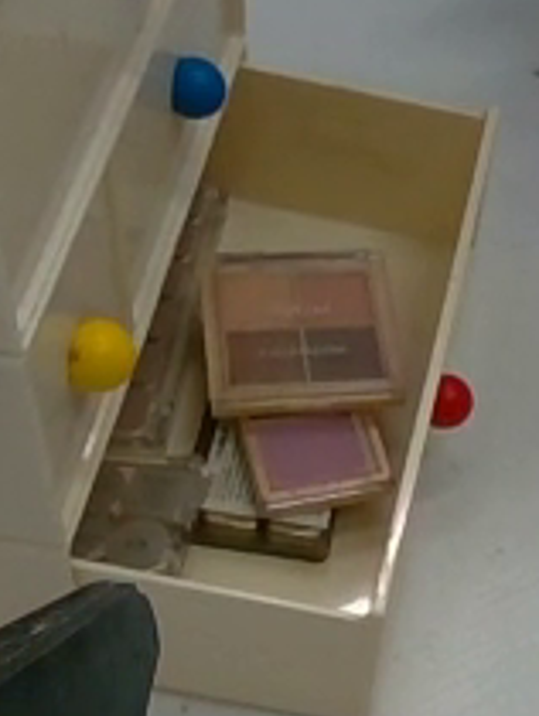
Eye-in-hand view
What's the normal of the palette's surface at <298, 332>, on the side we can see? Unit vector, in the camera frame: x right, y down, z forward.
(0.02, -0.64, -0.77)

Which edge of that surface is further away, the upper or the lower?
Upper.

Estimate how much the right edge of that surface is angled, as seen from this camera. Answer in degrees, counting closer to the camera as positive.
-3

